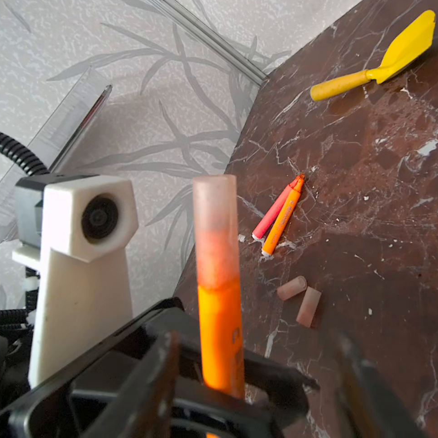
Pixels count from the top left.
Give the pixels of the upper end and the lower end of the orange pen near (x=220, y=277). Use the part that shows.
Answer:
(x=216, y=175) and (x=224, y=401)
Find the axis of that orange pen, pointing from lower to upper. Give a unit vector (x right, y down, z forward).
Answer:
(-0.04, -0.96, -0.26)
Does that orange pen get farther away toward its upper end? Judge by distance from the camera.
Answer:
no
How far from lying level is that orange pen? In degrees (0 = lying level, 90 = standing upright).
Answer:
33 degrees
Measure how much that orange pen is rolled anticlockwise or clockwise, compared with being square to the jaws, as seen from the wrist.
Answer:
1 degree anticlockwise
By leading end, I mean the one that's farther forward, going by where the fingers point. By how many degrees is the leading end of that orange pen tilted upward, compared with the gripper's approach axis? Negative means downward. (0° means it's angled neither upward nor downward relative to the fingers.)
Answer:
70
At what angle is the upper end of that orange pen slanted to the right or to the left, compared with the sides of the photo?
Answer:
2 degrees to the left
